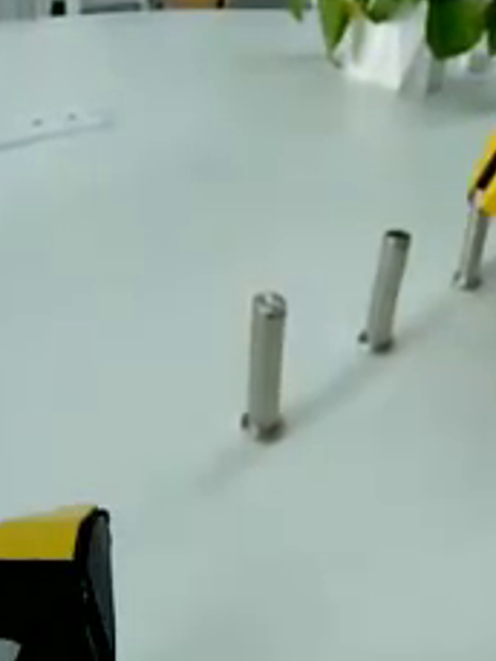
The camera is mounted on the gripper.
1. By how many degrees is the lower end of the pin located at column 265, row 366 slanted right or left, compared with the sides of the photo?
3° left
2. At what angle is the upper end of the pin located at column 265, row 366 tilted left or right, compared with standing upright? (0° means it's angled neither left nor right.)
1° left
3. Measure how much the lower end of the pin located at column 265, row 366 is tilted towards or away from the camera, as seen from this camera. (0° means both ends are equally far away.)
40° away from the camera
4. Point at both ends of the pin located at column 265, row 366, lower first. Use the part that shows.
column 263, row 440 and column 270, row 292
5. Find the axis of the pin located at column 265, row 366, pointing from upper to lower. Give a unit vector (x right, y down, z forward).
(-0.04, 0.80, 0.59)
